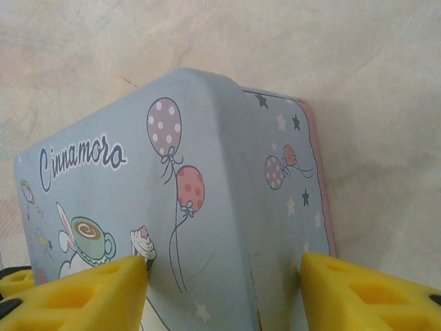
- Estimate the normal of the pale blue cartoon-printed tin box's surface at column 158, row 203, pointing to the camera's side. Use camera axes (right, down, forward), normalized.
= [-0.60, 0.13, -0.79]
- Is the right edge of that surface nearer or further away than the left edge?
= Nearer.
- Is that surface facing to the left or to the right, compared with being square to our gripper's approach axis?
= Left.
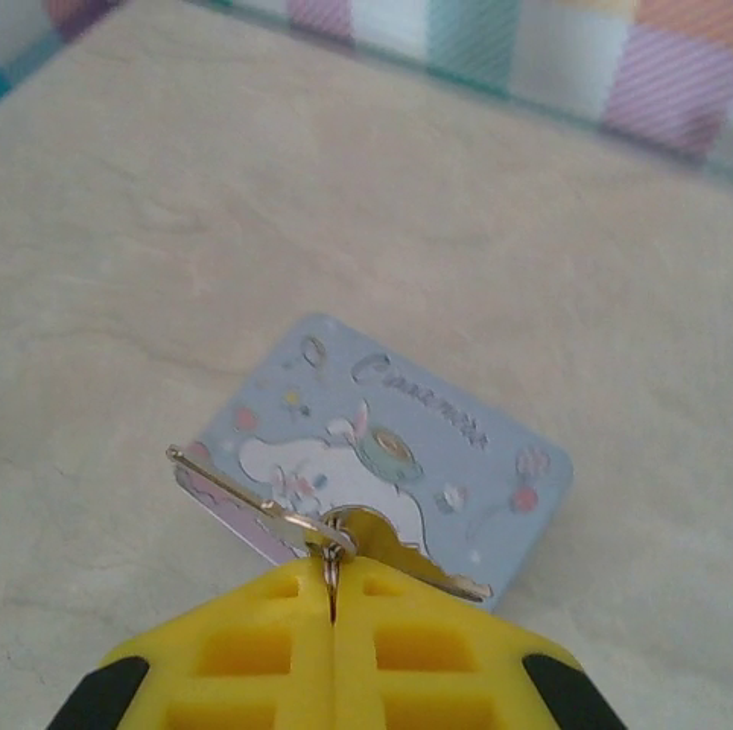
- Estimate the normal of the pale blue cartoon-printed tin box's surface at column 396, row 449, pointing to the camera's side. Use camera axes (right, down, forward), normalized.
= [-0.09, -0.46, -0.89]
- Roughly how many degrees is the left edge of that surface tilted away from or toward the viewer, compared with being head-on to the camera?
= 3° away.
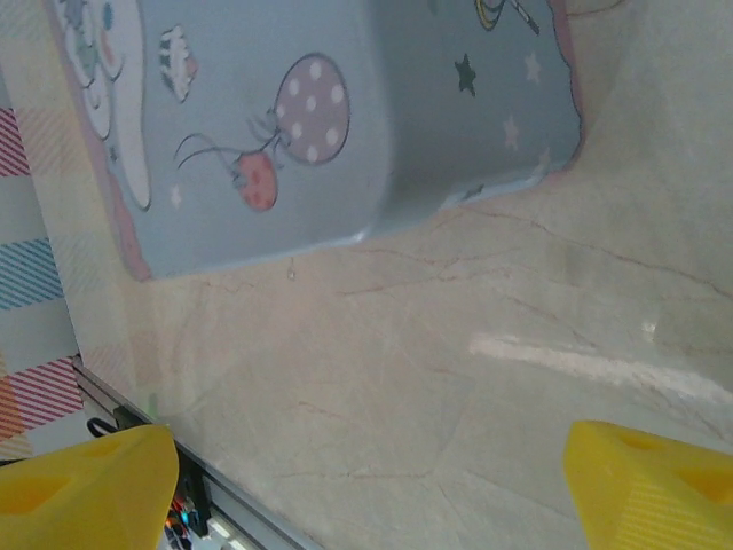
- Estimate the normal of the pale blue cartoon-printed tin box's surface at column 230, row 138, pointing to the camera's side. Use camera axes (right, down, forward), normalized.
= [-0.69, 0.23, -0.68]
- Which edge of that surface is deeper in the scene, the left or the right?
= Left.
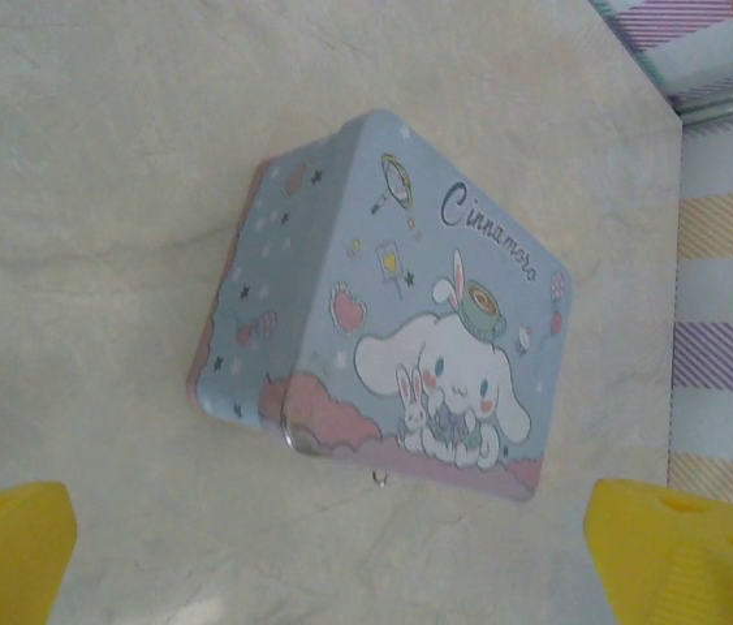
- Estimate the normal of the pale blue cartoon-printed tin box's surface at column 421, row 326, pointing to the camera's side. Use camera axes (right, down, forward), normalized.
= [0.70, 0.01, -0.71]
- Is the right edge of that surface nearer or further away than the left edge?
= Further away.
